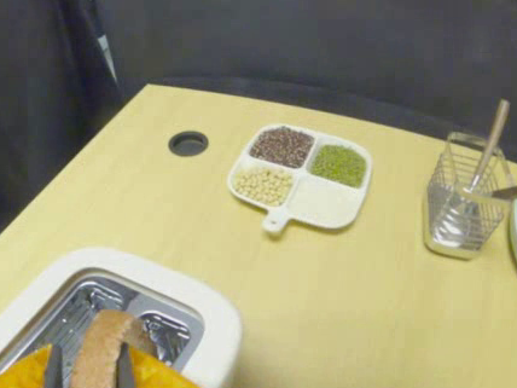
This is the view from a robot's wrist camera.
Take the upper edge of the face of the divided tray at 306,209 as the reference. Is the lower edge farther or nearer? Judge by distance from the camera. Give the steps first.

Normal (right, down, forward): [0.04, -0.61, -0.79]
Result: nearer

